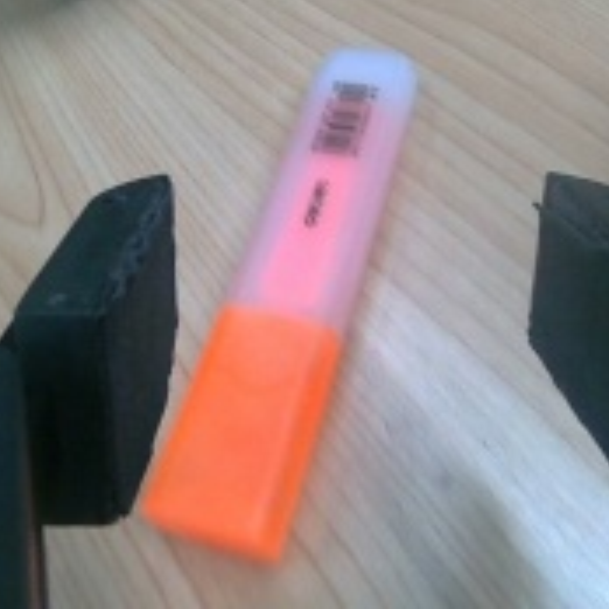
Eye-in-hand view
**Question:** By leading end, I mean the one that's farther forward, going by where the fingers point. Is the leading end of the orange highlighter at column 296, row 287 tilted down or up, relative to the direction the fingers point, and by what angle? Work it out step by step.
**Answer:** Ends: upper column 377, row 46; lower column 208, row 545
Axis, lower to upper (right, down, forward): (0.28, -0.84, 0.46)
Fingers: (-0.02, -0.44, 0.90)
Result: 36° up

